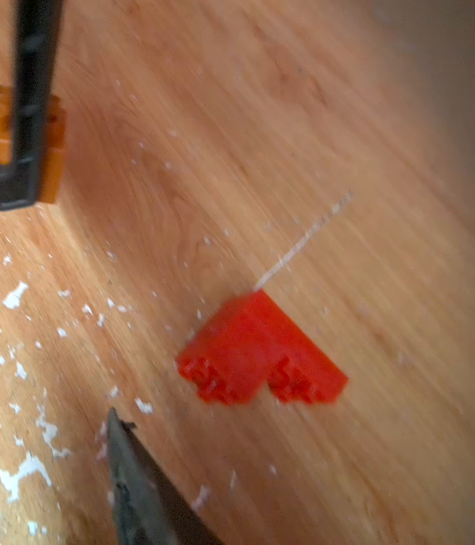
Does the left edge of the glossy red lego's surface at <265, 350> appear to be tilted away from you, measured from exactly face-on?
no
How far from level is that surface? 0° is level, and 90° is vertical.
1°
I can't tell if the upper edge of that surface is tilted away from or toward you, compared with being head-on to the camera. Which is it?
away from me
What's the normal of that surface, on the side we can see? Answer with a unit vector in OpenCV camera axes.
(0.60, -0.33, -0.73)
